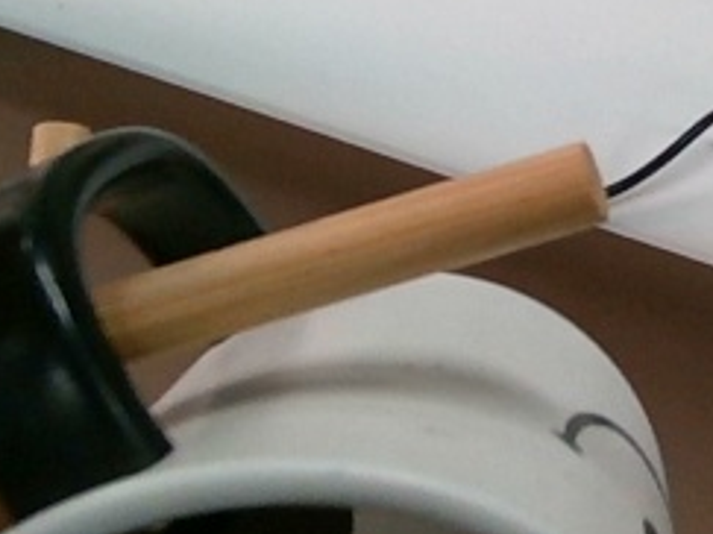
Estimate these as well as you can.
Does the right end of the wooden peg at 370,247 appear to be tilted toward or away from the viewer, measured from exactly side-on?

toward

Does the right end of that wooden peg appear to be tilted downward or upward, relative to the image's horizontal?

up

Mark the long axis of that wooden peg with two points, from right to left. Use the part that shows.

602,178 and 102,327

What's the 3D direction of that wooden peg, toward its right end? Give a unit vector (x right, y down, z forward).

[0.90, -0.24, -0.36]

